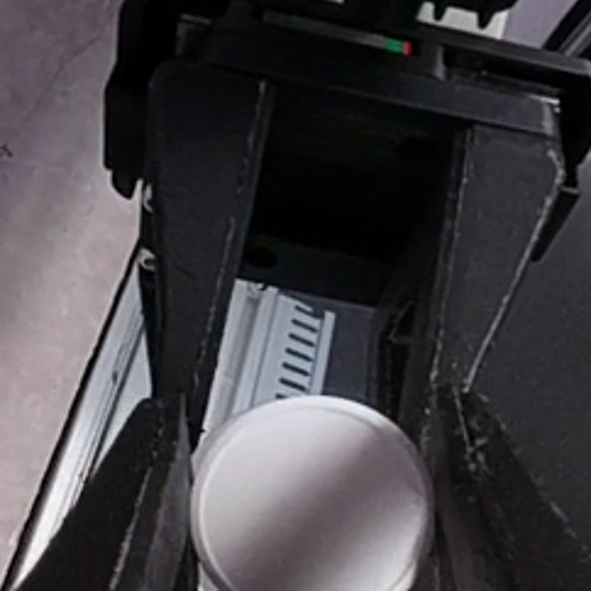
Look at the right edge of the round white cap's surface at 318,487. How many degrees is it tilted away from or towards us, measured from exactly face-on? away by 5°
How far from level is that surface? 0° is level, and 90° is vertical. 26°
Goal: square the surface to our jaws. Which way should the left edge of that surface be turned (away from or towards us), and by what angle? turn it away from us by 4°
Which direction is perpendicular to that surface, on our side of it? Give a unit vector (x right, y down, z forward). [0.06, -0.32, -0.95]
